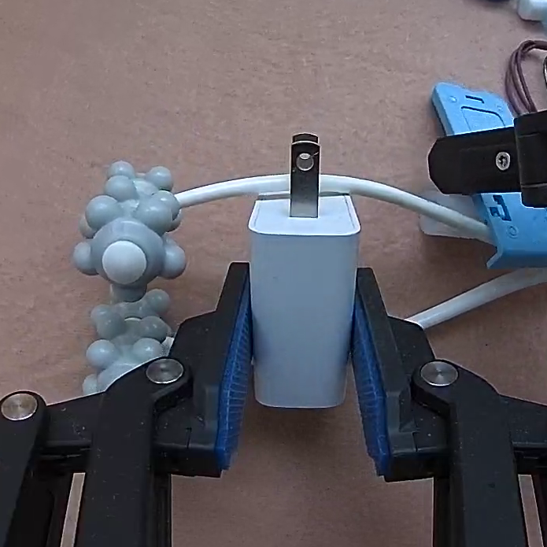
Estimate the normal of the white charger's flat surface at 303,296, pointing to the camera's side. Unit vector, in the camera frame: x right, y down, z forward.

x=-0.13, y=0.25, z=-0.96

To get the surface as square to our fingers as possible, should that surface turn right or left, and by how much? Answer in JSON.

{"turn": "right", "degrees": 5}

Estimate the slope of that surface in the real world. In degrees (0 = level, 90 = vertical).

29 deg.

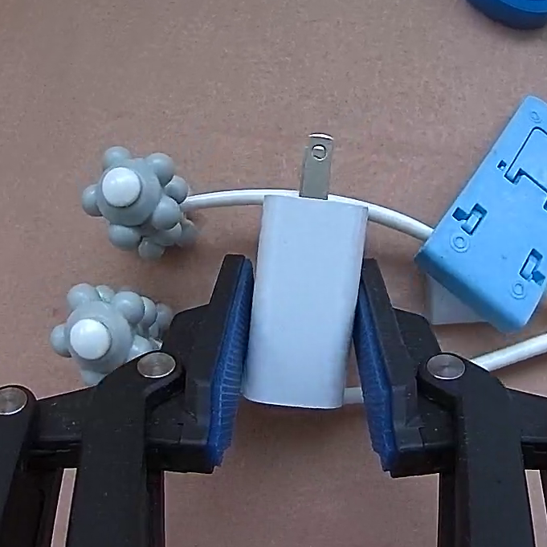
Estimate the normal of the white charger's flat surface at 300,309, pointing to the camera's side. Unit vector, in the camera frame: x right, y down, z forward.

x=-0.08, y=0.10, z=-0.99

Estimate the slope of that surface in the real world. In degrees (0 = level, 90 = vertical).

15 deg.

